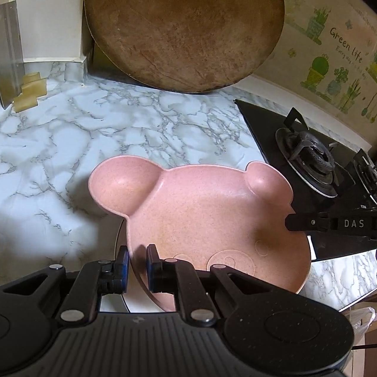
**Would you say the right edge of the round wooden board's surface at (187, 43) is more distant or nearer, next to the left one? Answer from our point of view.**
more distant

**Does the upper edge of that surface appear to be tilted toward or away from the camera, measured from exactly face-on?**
toward

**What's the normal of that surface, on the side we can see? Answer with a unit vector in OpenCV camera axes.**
x=0.17, y=0.83, z=-0.53

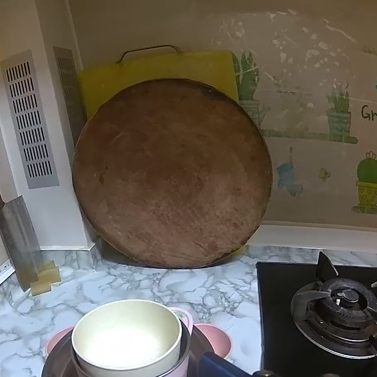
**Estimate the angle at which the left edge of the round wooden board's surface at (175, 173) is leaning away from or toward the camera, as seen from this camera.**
away by 5 degrees

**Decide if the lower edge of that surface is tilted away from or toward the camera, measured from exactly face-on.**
away

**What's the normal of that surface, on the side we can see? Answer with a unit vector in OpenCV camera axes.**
x=-0.04, y=0.31, z=-0.95

